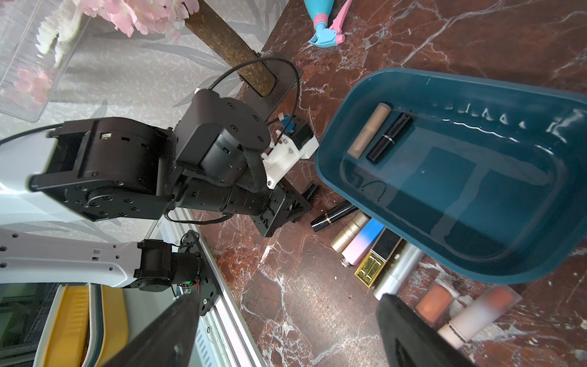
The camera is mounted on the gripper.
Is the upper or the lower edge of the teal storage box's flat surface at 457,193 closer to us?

The lower edge.

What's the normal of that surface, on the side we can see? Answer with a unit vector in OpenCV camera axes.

[-0.56, -0.29, -0.78]

